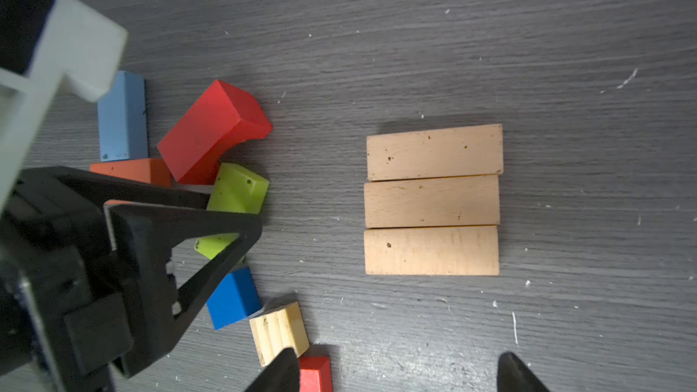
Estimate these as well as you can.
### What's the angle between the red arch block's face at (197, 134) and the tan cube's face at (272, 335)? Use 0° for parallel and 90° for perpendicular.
1°

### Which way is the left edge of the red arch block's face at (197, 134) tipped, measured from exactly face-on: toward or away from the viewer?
away from the viewer

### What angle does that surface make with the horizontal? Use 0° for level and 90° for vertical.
1°

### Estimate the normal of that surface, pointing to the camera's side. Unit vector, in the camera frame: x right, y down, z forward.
[-0.40, 0.04, -0.92]

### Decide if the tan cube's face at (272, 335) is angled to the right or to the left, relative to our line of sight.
to the left

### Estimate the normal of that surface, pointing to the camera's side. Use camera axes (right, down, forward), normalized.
[-0.41, 0.04, -0.91]

